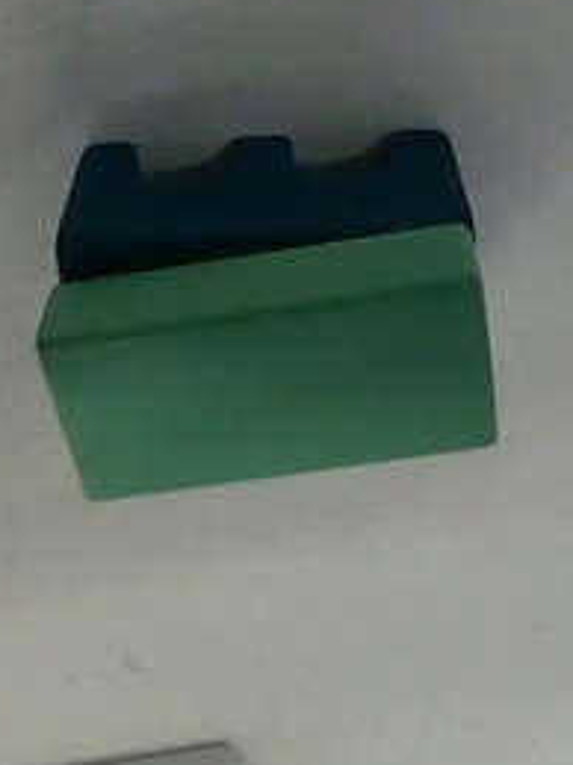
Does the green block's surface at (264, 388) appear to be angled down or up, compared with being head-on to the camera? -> down
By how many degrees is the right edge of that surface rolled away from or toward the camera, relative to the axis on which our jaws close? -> away from the camera by 3°
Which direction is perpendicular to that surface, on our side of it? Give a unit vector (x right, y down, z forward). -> [0.05, 0.60, -0.80]
